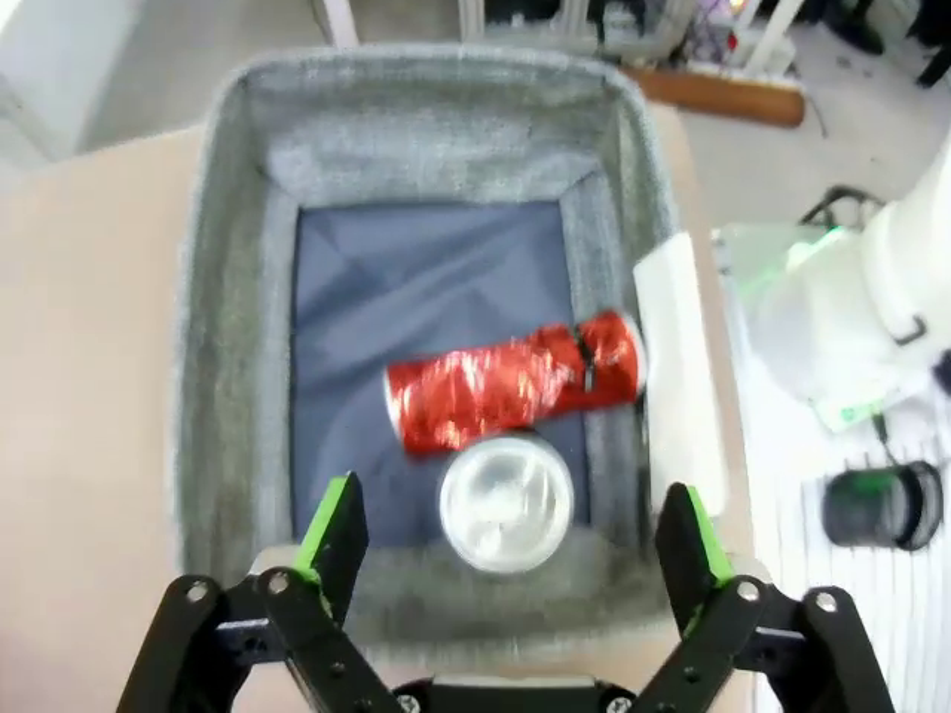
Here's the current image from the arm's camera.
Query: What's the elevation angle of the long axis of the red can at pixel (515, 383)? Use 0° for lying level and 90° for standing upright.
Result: 1°.
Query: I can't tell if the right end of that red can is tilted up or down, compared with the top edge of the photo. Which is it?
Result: Up.
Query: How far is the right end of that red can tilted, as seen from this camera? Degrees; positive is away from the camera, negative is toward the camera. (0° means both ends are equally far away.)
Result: 8
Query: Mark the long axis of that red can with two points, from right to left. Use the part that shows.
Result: (642, 351) and (388, 413)
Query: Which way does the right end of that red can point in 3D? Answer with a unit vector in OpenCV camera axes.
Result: x=0.97, y=-0.23, z=0.07
